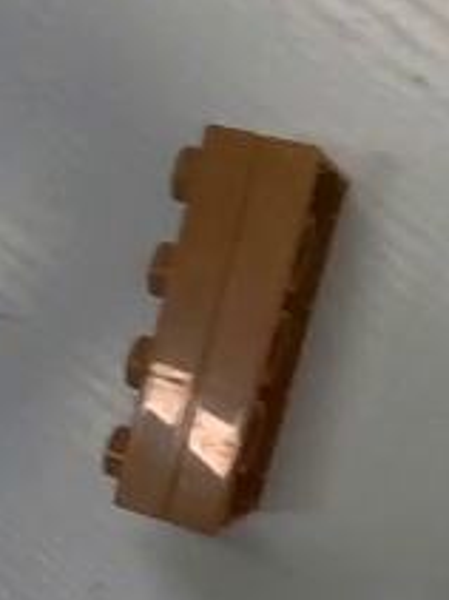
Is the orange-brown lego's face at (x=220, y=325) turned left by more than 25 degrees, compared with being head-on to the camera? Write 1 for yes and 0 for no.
0
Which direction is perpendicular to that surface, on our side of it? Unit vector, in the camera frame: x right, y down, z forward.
x=-0.23, y=-0.05, z=-0.97
